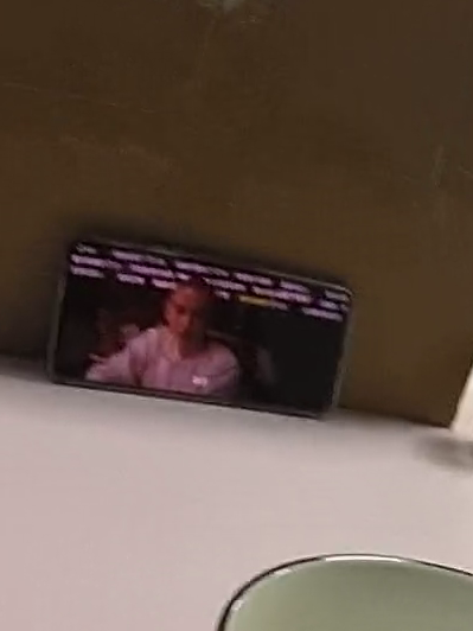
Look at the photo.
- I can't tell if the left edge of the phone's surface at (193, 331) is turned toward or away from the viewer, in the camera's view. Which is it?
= Toward
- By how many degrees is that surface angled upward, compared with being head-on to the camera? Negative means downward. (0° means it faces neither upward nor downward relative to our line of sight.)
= -3
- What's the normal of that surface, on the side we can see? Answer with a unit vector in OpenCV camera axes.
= (0.32, 0.04, -0.95)
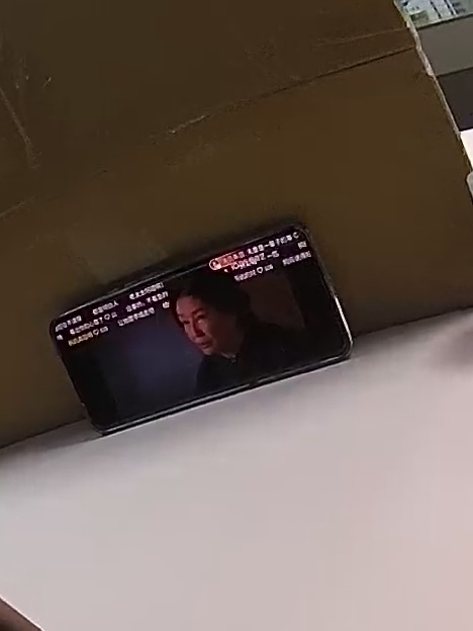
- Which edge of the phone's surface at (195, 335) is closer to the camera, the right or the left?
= Right
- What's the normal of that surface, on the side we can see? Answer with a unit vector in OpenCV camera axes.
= (-0.19, 0.12, -0.97)
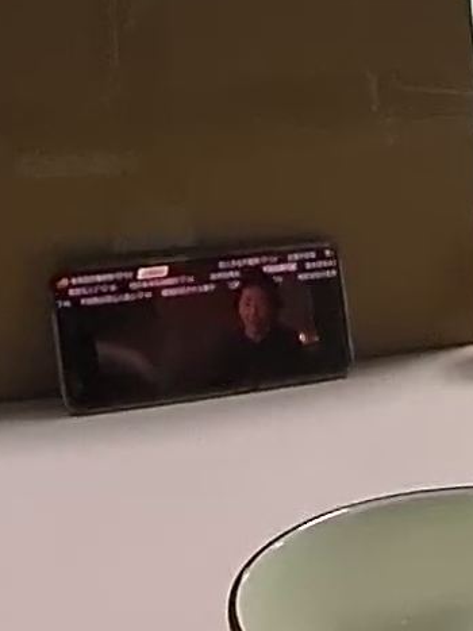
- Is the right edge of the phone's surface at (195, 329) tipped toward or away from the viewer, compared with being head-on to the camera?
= Away
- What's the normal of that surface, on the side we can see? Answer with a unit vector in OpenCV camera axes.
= (0.28, -0.04, -0.96)
